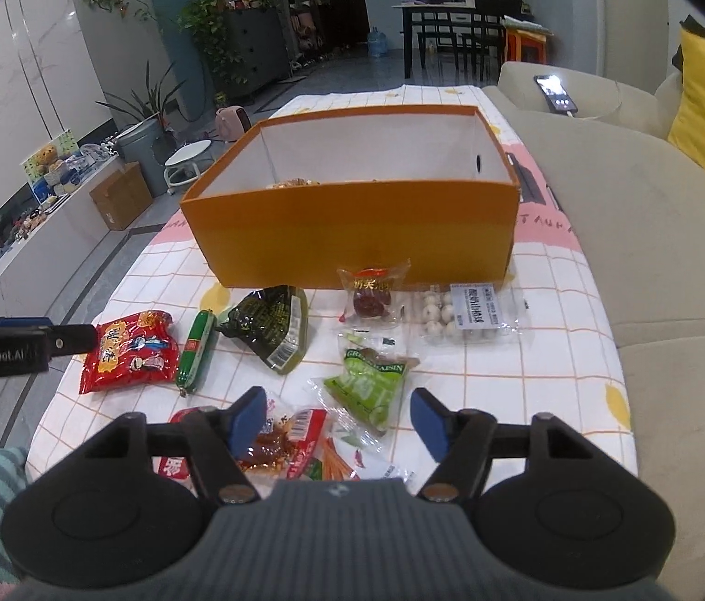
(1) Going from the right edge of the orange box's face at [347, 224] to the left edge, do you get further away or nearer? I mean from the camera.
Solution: further away
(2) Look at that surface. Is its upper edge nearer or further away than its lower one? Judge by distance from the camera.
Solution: nearer
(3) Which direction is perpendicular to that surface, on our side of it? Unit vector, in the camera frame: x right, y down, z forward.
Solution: (-0.15, 0.74, -0.66)
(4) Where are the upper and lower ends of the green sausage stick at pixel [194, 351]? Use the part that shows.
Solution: [208, 309] and [180, 393]
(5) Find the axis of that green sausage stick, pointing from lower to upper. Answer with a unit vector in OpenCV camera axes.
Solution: (0.04, -0.75, 0.66)
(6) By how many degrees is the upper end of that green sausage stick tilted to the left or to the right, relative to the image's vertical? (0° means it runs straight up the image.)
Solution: 18° to the right
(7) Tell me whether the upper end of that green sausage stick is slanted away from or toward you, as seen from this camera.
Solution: away from me
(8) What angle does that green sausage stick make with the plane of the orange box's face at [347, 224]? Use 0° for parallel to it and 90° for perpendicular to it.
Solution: 83°
